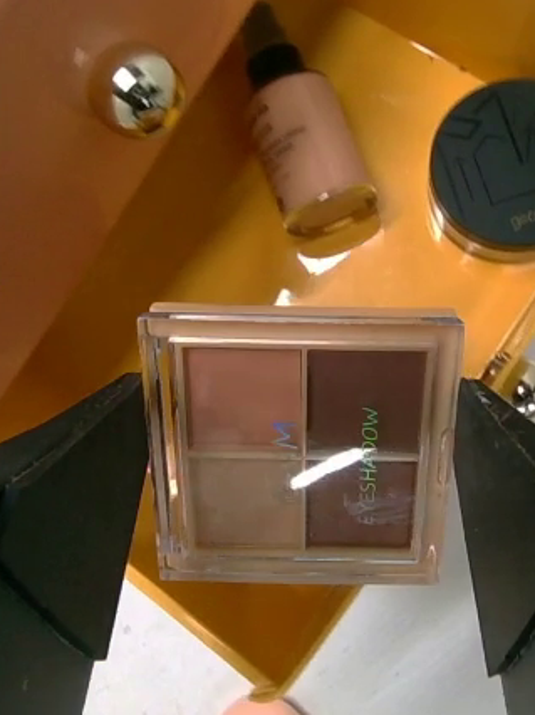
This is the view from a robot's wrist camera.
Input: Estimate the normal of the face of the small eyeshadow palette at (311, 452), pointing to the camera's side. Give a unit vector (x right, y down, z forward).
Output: (-0.09, 0.34, -0.94)
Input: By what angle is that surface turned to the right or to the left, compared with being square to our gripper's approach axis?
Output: 0 degrees
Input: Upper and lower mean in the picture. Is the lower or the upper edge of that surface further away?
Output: lower
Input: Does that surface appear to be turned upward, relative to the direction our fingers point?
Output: yes
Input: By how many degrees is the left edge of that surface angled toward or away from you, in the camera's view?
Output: away by 2 degrees
